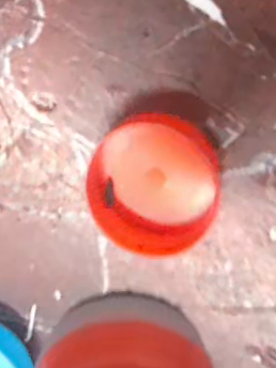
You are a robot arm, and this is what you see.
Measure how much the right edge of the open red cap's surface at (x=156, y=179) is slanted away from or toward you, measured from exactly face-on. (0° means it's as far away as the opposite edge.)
14° toward
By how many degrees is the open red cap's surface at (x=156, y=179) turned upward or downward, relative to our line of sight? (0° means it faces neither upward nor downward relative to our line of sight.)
23° down
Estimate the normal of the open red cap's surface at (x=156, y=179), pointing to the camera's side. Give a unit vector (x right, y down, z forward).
(-0.25, 0.38, -0.89)
